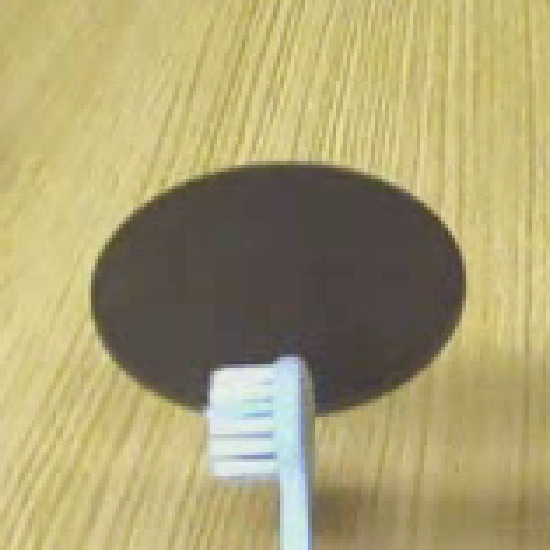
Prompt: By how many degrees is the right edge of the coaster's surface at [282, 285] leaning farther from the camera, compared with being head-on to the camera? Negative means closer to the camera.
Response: -4

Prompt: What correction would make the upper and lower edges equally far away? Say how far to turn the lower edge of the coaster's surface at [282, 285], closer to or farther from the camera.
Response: turn it 44° farther from the camera

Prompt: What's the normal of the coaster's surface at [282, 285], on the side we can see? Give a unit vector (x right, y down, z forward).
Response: (-0.05, -0.70, -0.71)

